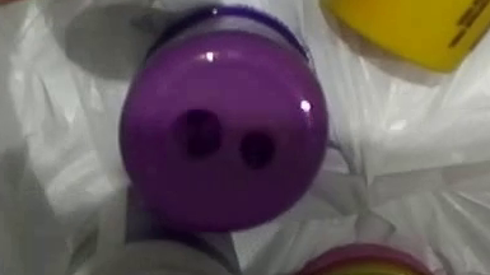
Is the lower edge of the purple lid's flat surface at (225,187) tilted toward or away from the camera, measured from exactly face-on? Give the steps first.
Normal (right, down, forward): [0.04, 0.23, -0.97]
Result: away
